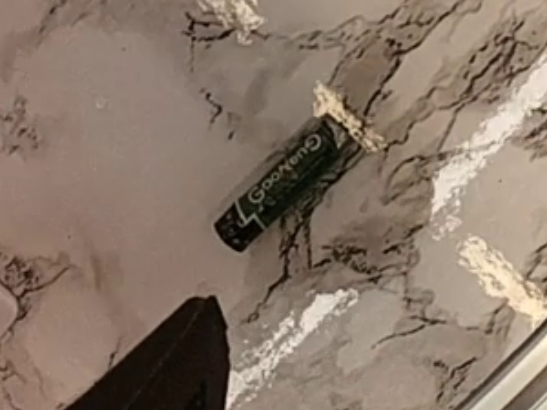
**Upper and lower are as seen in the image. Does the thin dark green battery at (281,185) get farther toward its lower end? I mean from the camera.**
Yes

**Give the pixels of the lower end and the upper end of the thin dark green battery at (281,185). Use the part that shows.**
(224,242) and (337,127)

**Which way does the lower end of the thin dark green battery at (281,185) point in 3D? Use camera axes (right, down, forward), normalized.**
(-0.69, 0.70, 0.17)

